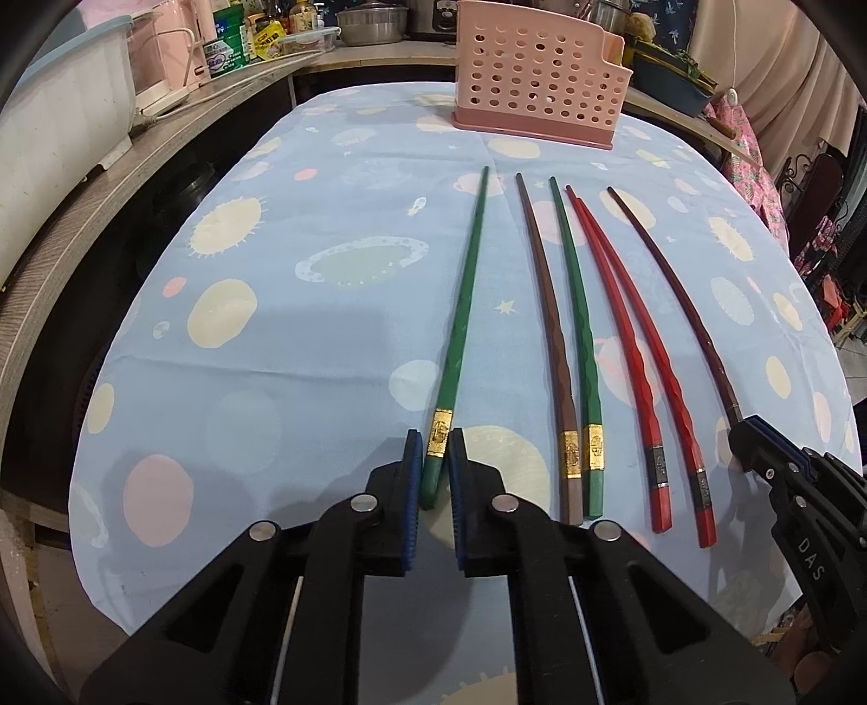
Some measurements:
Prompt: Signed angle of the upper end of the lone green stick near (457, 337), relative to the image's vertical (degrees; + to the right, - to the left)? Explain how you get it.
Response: Ends: upper (486, 166); lower (425, 508)
Result: 10

